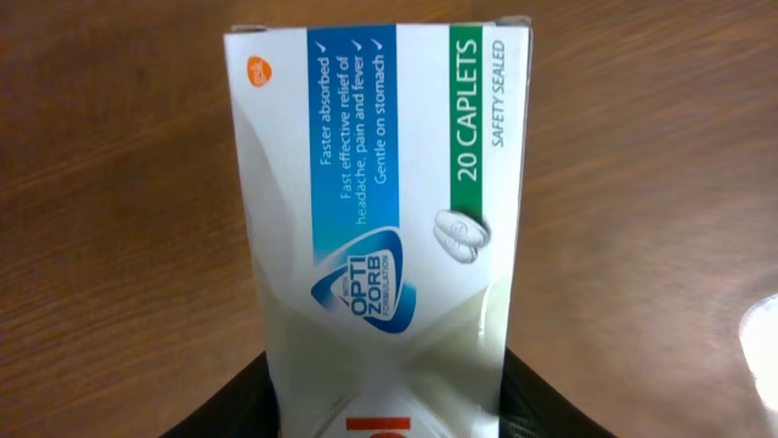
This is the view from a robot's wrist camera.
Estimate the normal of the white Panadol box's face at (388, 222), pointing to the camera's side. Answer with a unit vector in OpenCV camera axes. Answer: (-0.03, 0.16, -0.99)
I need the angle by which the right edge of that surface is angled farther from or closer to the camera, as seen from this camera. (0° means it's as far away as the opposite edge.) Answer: 2° closer
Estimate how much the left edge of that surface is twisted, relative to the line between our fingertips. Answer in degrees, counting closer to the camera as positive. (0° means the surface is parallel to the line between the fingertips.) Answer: -2
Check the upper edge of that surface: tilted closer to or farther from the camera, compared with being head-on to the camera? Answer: closer
